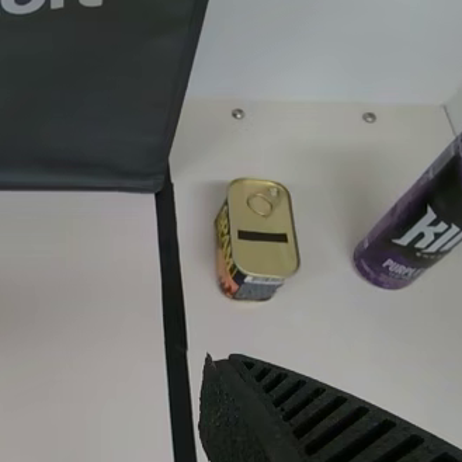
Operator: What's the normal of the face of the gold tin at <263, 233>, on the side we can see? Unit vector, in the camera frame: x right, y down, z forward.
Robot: x=0.27, y=-0.55, z=-0.79
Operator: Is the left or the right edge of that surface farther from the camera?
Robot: the right edge
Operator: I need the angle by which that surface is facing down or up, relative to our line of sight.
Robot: 35° up
